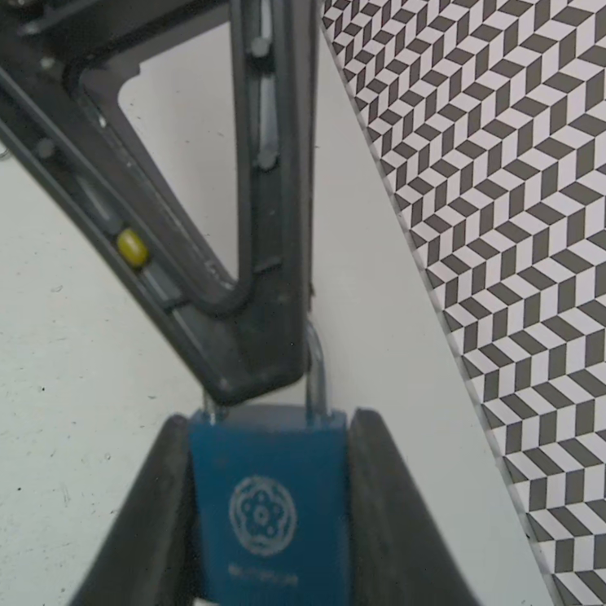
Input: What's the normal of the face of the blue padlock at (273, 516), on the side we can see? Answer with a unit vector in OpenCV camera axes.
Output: x=0.00, y=0.16, z=-0.99
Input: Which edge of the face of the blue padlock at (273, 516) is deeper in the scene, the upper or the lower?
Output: lower
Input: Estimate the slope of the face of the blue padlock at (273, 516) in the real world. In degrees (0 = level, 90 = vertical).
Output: 49°
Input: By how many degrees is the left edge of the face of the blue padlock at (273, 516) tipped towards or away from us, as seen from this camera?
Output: away by 4°
